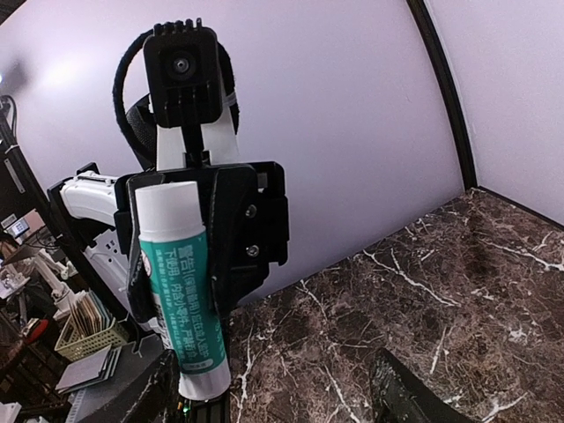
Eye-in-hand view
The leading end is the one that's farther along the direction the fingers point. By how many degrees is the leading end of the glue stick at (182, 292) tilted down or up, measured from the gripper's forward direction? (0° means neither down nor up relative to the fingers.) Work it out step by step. Ends: upper (161, 184); lower (212, 398)
Axis, lower to upper (right, down, forward): (-0.11, -0.98, -0.18)
Fingers: (-0.02, -0.43, 0.90)
Result: up by 75°
